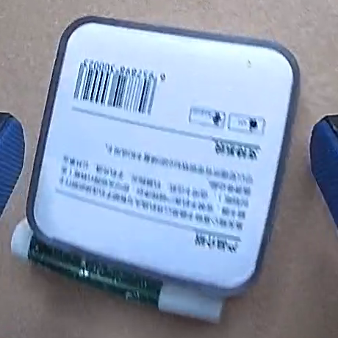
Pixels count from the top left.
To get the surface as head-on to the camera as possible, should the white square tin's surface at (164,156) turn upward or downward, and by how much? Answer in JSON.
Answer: {"turn": "up", "degrees": 3}
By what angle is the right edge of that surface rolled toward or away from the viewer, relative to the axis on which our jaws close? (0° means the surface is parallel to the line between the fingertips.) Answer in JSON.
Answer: {"direction": "toward", "degrees": 15}
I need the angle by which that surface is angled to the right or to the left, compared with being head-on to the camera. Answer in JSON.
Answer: {"direction": "left", "degrees": 15}
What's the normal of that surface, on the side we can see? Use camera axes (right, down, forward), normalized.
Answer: (-0.26, 0.08, -0.96)
